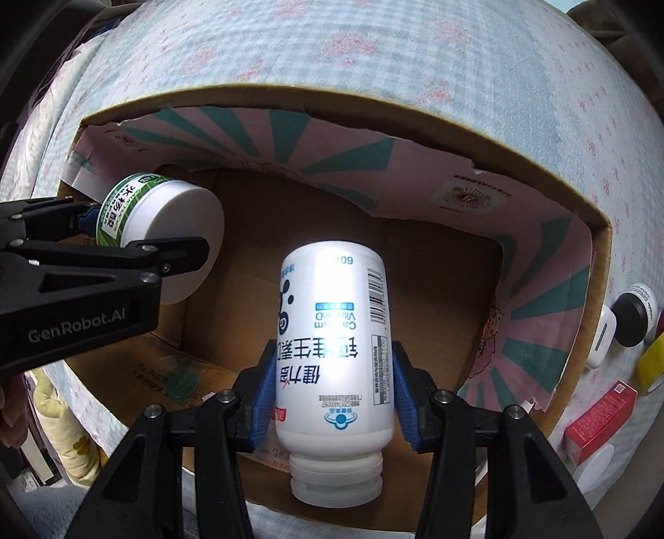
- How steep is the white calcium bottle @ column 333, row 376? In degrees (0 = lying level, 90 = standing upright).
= 20 deg
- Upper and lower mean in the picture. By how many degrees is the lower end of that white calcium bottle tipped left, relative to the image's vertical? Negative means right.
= 0
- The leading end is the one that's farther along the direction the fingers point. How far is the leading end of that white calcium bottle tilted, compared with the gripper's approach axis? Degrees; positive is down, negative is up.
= -60
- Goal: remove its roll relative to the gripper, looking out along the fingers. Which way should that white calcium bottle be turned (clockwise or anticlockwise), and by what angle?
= 0 deg
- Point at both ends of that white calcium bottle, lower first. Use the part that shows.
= column 332, row 508 and column 334, row 240
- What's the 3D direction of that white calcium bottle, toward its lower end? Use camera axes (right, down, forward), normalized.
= x=-0.01, y=0.95, z=-0.32
